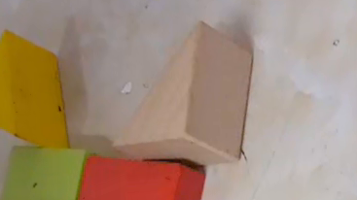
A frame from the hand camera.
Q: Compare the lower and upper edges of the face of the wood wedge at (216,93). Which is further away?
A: The upper edge
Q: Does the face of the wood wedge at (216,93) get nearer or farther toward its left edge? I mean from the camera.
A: Nearer
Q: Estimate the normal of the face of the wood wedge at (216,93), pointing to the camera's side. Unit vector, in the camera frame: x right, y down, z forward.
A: [0.66, -0.19, -0.73]
